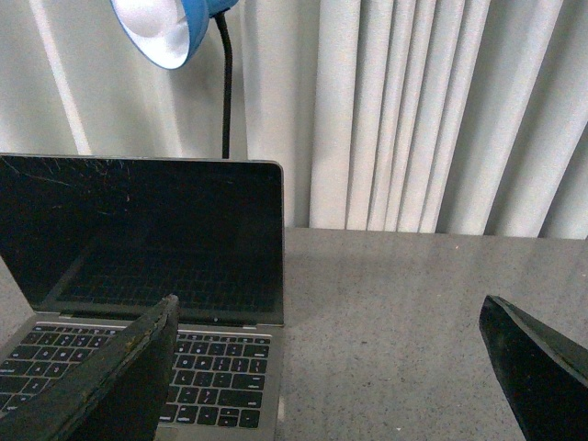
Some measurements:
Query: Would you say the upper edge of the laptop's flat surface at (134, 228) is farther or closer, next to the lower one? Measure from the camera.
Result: Closer
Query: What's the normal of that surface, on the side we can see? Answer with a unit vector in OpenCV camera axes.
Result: (-0.05, 0.60, -0.80)
